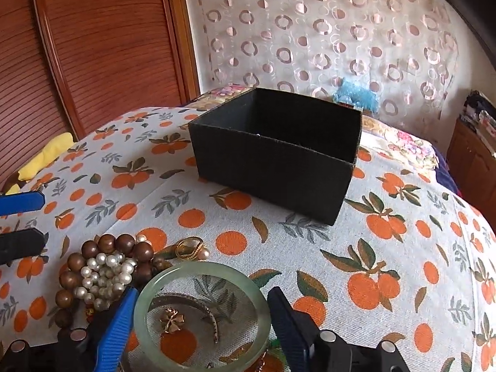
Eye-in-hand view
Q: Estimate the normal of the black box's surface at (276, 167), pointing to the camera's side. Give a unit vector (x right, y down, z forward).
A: (-0.47, 0.57, -0.68)
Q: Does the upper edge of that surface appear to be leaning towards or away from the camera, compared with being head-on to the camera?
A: towards
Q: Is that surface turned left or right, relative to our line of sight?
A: left
